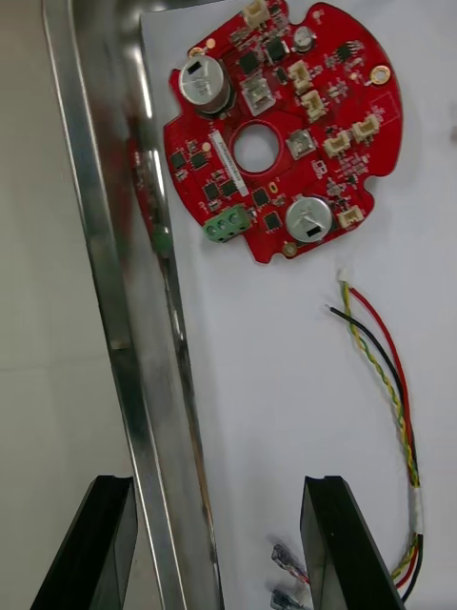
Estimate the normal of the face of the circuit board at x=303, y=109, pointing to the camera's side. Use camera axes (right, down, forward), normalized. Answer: [-0.22, 0.25, -0.94]
